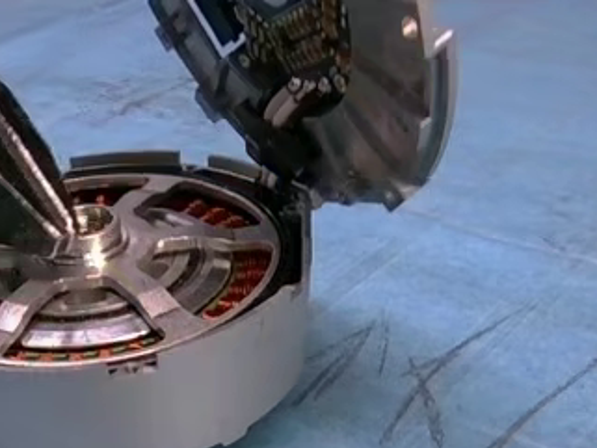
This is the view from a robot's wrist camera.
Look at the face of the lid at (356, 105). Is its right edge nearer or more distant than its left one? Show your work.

Normal (right, down, forward): [-0.69, 0.48, -0.54]
Result: Nearer.

